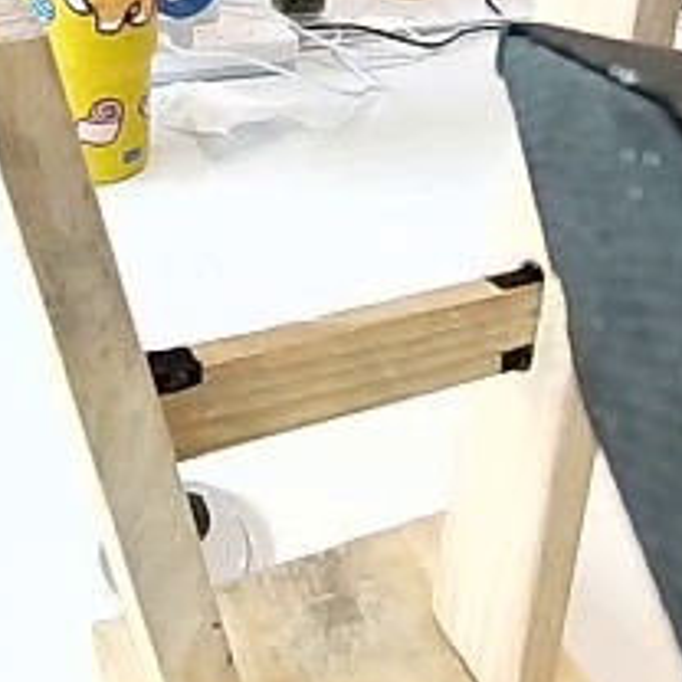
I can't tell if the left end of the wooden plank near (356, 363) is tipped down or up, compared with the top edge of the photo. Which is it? Down.
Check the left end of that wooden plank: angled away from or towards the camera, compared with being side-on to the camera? Towards the camera.
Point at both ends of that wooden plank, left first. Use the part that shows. (163, 414) and (553, 313)
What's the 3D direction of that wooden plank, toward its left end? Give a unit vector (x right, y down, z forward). (-0.91, 0.24, -0.34)
